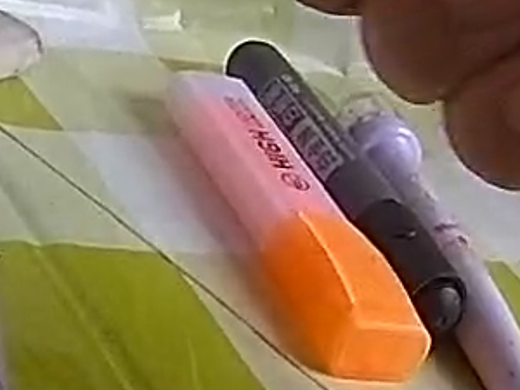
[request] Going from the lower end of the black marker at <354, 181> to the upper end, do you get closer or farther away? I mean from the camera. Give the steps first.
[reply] Ends: upper <239, 45>; lower <461, 322>
Axis, lower to upper (right, down, forward): (-0.37, -0.49, 0.79)
Result: farther away
